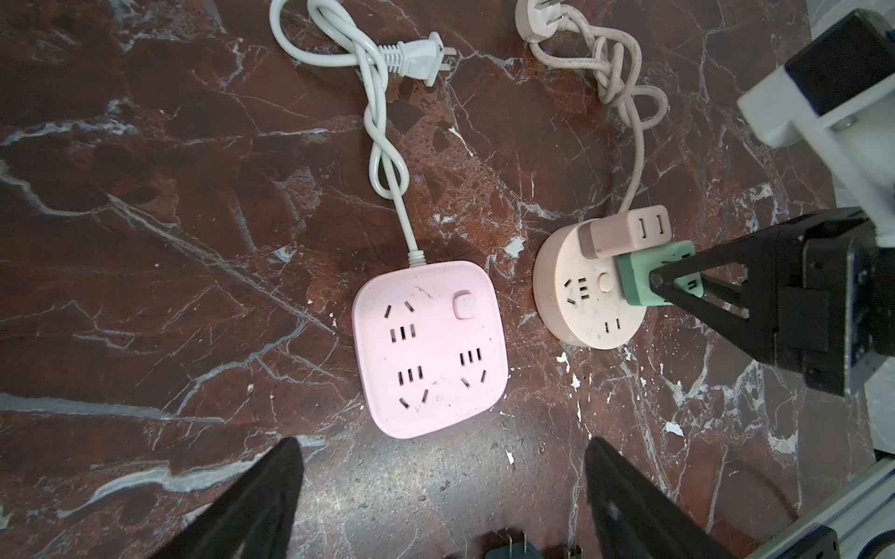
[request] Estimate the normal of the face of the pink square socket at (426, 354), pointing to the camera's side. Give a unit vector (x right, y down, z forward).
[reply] (0.35, -0.07, -0.93)
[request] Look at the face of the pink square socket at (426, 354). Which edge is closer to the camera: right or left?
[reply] The left edge
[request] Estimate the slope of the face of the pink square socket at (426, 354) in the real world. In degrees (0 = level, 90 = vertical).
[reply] 0 degrees
